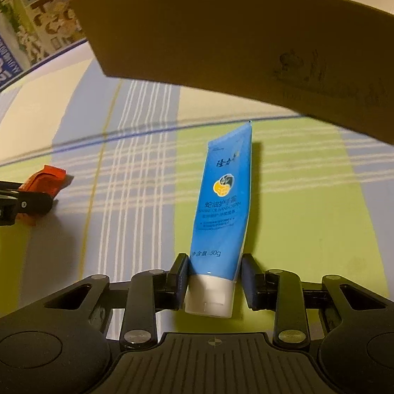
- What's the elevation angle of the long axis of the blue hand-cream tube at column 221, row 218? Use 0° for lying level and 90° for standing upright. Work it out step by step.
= Ends: upper column 233, row 119; lower column 208, row 315
Axis, lower to upper (right, down, forward): x=0.16, y=-0.89, z=0.43
Up: x=-0.17, y=-0.45, z=-0.88
Result: 1°
